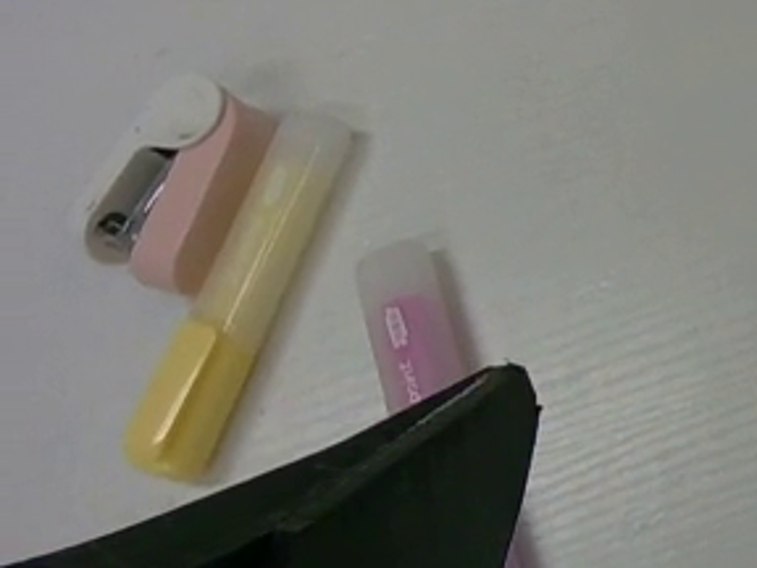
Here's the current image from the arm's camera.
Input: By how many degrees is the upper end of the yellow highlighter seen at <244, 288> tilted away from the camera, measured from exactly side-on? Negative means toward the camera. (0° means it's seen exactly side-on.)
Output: 7
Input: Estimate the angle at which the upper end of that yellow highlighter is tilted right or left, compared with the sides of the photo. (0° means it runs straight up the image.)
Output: right by 25°
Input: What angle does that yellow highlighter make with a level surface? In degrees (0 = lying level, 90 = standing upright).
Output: 2°
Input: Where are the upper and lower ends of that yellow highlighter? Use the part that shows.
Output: <323, 116> and <159, 474>
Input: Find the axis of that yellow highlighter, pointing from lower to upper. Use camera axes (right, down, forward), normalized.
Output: x=0.35, y=-0.92, z=0.16
